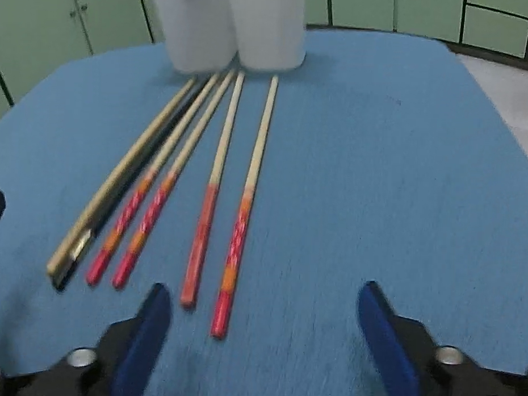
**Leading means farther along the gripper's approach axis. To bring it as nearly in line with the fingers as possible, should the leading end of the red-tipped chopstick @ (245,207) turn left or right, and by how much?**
turn it 8 degrees left

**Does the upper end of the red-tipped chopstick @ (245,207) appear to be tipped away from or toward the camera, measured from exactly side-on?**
away from the camera

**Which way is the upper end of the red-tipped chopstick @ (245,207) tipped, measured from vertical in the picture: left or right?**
right

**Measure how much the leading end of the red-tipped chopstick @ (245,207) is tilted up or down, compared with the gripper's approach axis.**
30 degrees up

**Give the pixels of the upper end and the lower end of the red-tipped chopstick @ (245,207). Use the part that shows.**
(276,75) and (216,338)

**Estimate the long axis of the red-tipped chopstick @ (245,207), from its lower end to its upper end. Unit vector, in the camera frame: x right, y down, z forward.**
(0.13, -0.70, 0.70)

